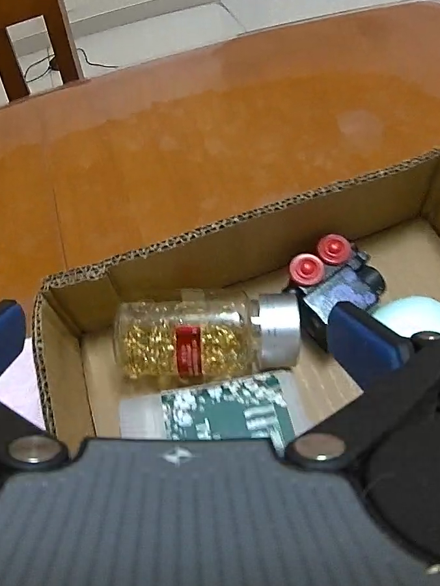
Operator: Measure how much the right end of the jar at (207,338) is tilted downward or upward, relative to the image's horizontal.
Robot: upward by 4 degrees
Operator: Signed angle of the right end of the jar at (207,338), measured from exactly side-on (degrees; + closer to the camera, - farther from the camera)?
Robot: 0
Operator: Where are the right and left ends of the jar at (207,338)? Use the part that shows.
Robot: (300,330) and (114,343)
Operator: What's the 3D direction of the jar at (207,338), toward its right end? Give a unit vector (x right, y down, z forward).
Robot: x=1.00, y=-0.07, z=0.03
